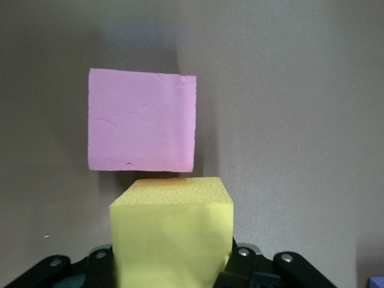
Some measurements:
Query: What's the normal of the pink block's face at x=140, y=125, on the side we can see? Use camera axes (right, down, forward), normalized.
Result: x=0.05, y=0.04, z=-1.00
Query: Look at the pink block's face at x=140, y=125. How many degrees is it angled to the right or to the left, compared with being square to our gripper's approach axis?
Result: 2 degrees right
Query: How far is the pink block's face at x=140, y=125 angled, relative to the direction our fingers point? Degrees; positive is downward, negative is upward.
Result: -4
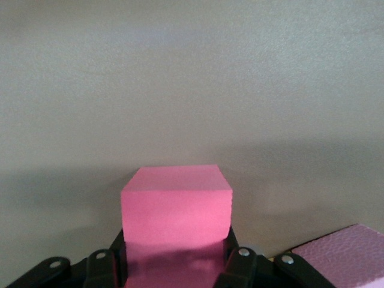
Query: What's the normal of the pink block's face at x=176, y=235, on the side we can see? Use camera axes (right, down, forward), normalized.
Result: x=0.01, y=0.17, z=-0.98
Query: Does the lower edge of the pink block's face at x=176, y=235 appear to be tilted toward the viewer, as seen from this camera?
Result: No
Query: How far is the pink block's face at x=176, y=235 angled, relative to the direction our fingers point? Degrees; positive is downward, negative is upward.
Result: 4
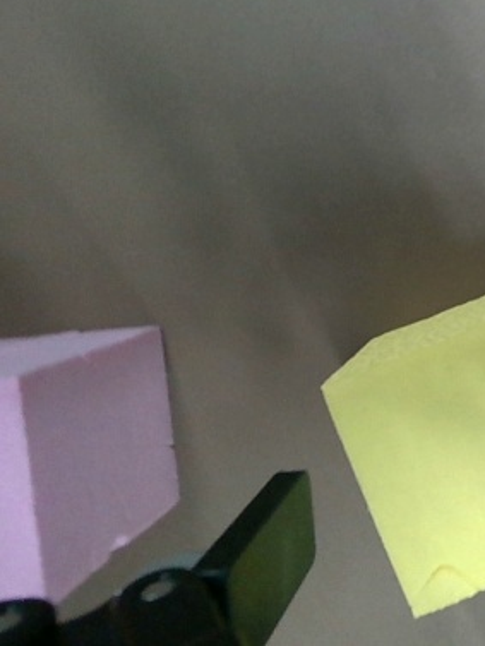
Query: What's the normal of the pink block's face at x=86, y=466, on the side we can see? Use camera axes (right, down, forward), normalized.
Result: x=0.91, y=-0.05, z=-0.41
